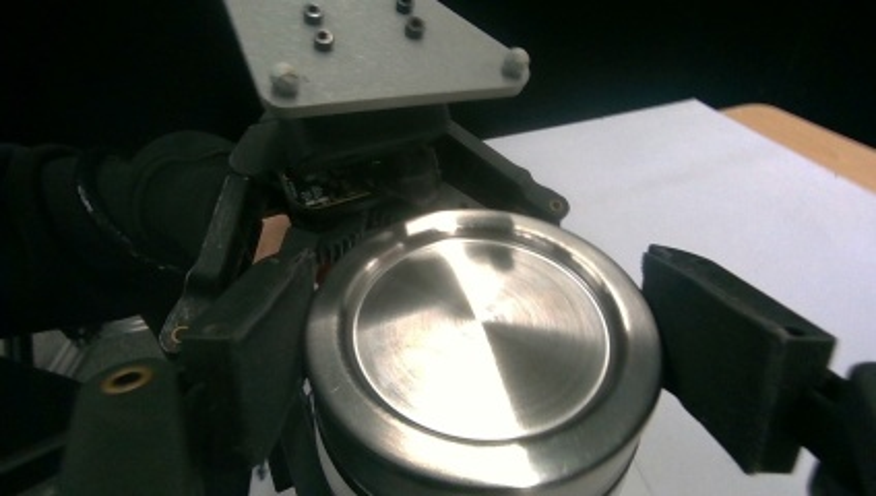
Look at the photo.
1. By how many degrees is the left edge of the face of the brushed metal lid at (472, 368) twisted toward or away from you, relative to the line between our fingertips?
1° toward
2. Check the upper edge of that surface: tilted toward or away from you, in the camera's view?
Away
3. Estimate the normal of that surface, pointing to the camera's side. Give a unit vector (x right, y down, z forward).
x=0.02, y=-0.70, z=-0.72
